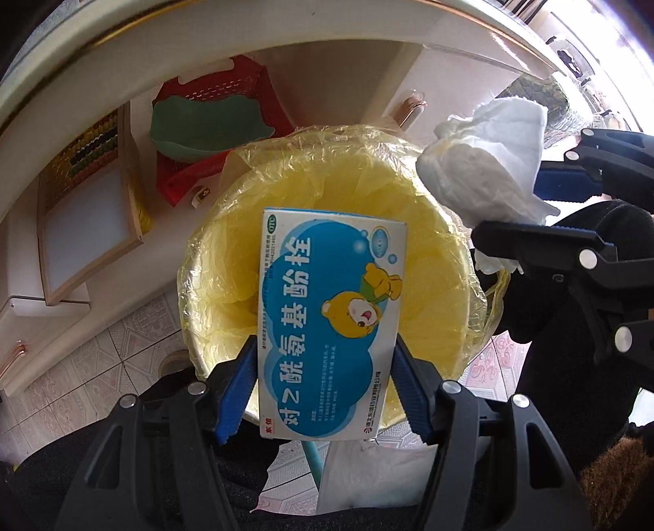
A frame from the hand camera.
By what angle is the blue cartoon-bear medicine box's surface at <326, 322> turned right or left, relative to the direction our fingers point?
Right by 4°
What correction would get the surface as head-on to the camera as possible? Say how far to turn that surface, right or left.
Turn it left by 5°
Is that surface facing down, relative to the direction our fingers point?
Nope
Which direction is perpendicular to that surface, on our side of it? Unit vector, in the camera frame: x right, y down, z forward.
(0.09, 0.04, -1.00)
